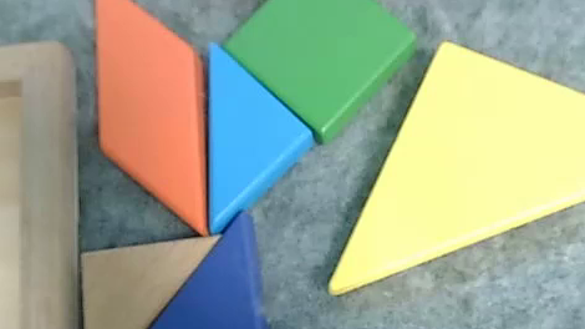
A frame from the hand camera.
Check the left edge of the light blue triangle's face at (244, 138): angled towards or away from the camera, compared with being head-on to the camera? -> away from the camera
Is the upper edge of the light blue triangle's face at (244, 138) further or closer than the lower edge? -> further
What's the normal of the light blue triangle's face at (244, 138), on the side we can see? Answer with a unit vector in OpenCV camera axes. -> (-0.17, -0.35, -0.92)
